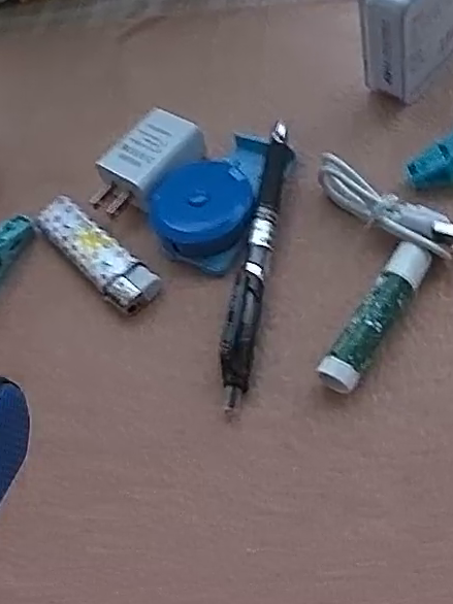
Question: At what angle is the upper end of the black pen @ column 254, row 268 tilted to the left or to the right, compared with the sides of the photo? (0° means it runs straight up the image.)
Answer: 12 deg right

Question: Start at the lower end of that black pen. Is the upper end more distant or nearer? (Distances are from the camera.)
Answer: more distant

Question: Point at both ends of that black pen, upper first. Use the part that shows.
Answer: column 285, row 124 and column 224, row 412

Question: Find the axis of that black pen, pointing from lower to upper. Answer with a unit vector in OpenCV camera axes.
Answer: [0.20, -0.89, 0.41]

